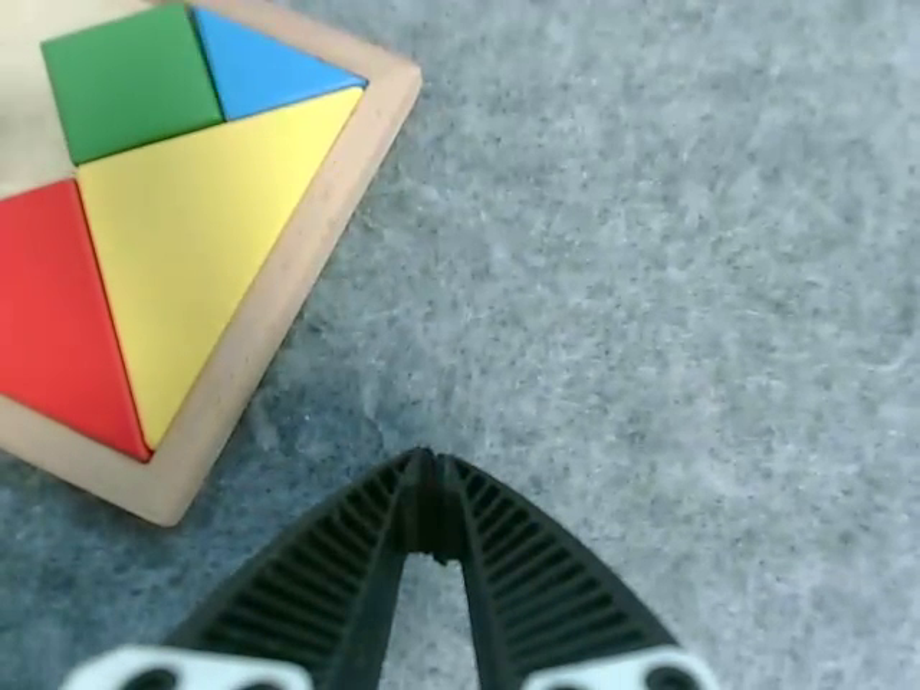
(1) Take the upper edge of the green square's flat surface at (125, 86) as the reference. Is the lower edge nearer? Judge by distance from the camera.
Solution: Yes
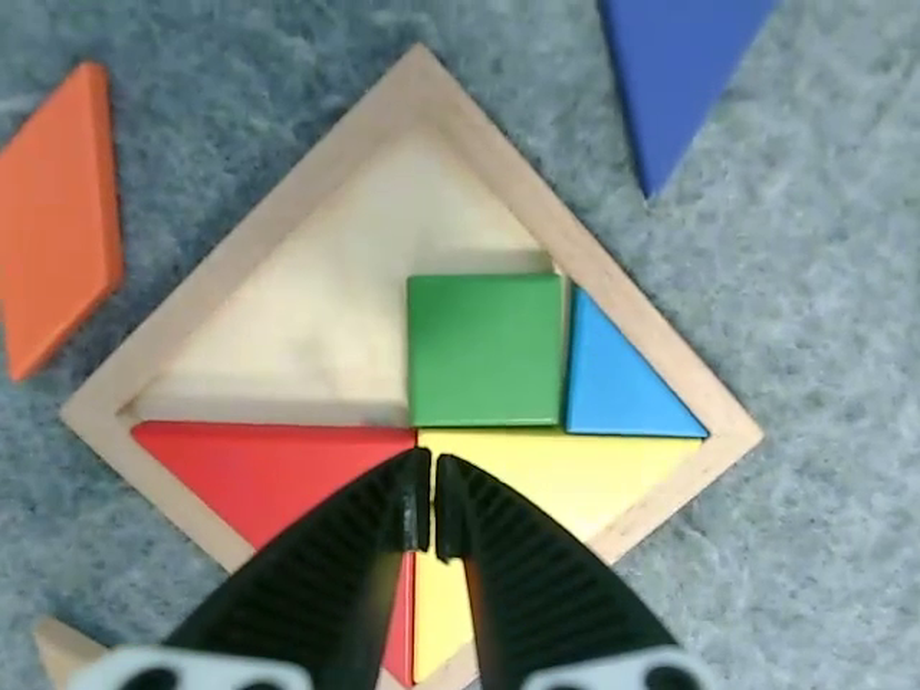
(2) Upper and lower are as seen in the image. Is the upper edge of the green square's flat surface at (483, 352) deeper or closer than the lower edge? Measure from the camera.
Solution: Closer
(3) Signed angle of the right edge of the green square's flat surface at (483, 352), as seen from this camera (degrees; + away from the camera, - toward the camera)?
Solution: 0
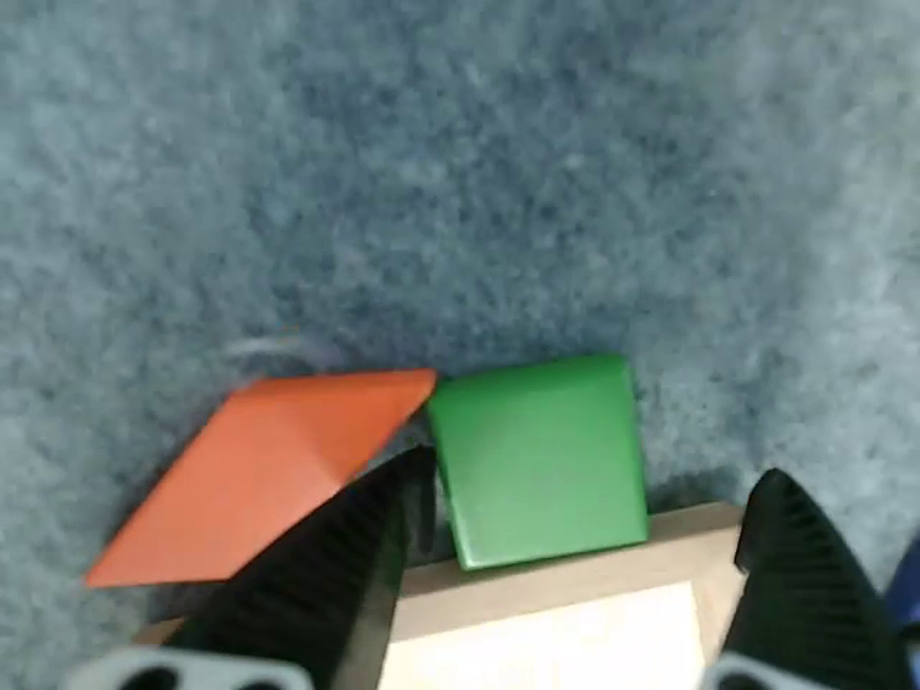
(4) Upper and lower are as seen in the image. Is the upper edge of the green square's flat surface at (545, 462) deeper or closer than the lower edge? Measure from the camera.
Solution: Closer
